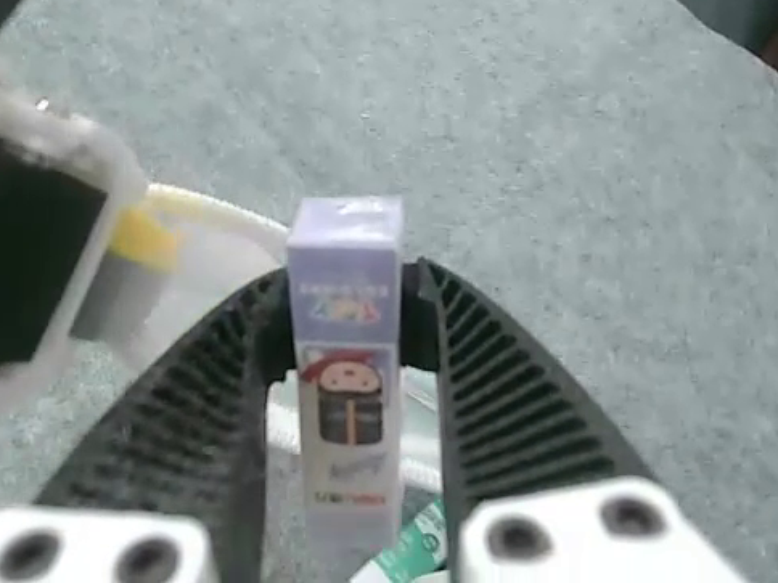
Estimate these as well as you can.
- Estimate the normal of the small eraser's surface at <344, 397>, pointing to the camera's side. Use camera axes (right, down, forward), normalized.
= (-0.03, 0.49, -0.87)
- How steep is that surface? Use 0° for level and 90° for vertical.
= 57 degrees.
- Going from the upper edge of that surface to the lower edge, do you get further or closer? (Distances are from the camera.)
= Further.
